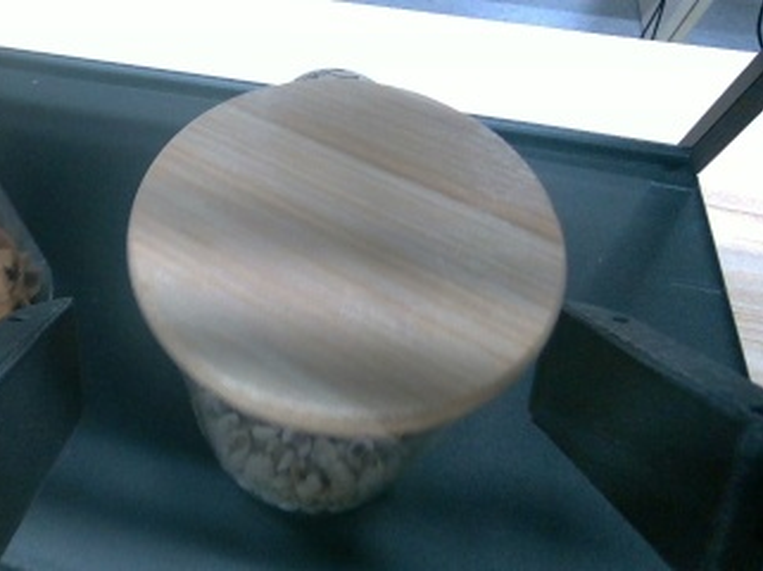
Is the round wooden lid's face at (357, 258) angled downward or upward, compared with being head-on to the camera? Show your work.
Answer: Normal (right, down, forward): x=0.18, y=-0.53, z=-0.83
Result: up
